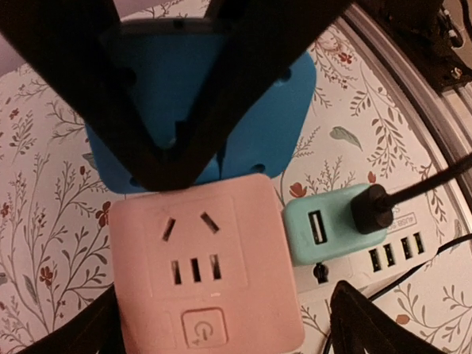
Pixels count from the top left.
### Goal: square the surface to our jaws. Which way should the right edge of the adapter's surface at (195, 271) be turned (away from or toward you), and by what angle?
Turn it 4° away from me.

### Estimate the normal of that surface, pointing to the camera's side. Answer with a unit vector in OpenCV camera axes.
(-0.05, -0.30, -0.95)

